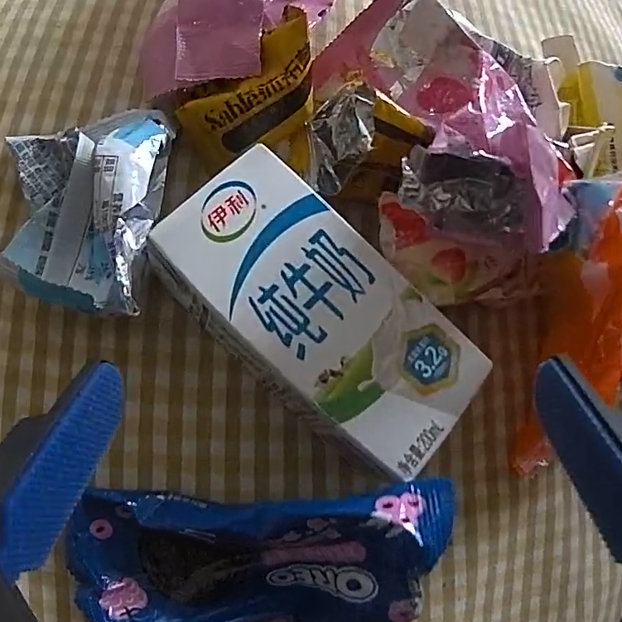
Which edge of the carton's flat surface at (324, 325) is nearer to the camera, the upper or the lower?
The lower edge

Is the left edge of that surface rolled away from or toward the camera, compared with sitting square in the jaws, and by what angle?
15 degrees toward the camera

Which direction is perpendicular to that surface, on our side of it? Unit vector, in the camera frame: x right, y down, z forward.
x=0.24, y=-0.21, z=-0.95

